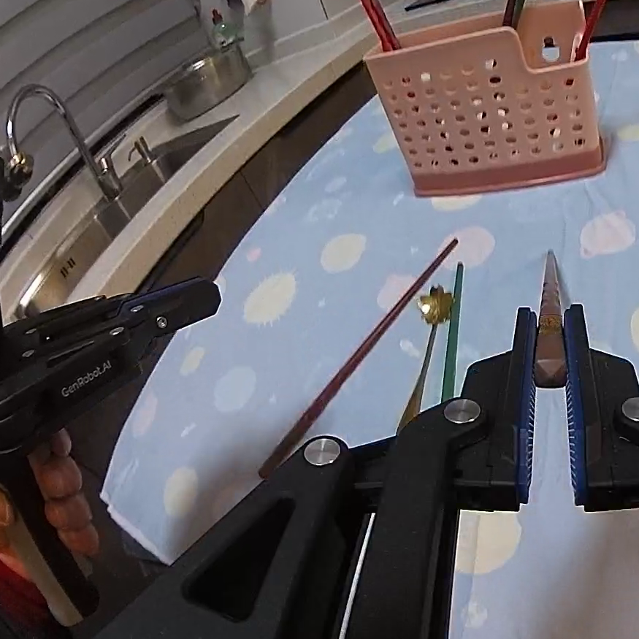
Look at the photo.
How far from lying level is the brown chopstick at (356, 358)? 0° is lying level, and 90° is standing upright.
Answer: 0°
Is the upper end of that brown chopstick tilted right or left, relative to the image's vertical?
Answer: Right
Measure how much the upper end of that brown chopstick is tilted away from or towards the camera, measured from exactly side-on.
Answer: Away from the camera by 10°
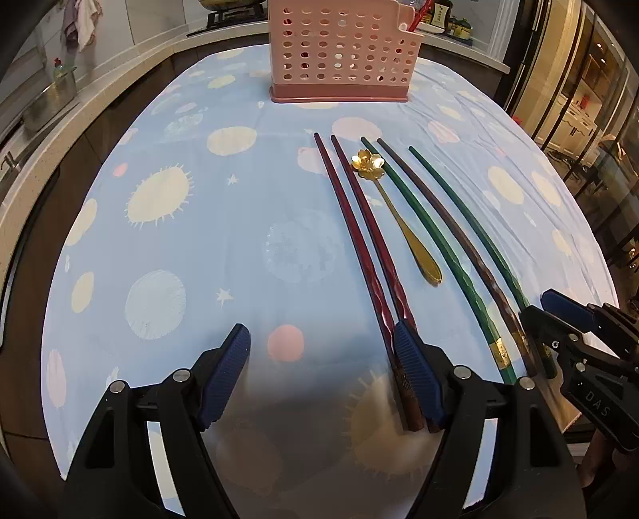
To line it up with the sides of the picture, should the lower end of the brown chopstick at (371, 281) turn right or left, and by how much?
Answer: Turn it left by 18°
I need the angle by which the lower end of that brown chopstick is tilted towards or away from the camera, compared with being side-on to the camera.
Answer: Towards the camera by 30°
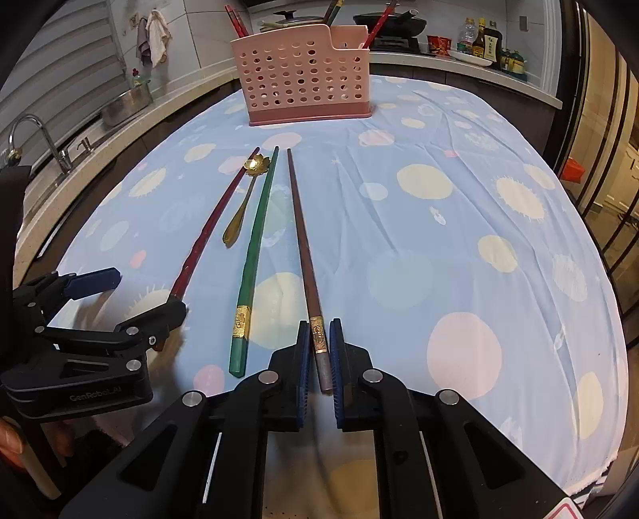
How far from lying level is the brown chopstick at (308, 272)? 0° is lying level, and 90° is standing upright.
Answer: 1°
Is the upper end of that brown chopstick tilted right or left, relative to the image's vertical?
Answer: Left
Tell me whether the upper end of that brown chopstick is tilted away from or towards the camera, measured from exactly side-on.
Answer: Away from the camera
